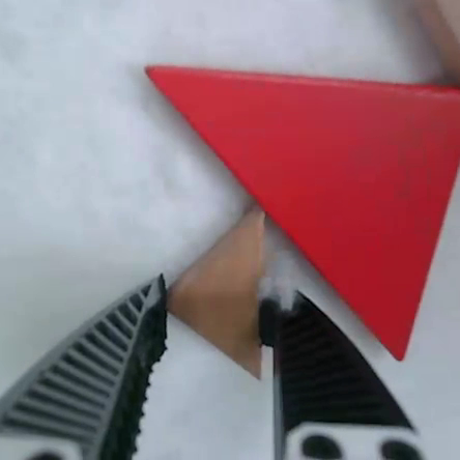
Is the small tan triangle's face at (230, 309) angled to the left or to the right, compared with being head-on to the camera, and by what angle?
left by 2 degrees
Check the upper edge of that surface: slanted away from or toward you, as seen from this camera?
toward
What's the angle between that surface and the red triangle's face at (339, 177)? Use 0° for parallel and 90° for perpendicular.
6 degrees
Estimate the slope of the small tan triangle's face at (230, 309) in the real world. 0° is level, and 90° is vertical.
6 degrees
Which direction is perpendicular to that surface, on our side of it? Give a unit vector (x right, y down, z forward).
(-0.03, 0.32, -0.95)
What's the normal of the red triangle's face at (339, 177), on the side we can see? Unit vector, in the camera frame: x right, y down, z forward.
(0.02, 0.40, -0.92)
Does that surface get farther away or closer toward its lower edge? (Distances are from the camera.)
farther away
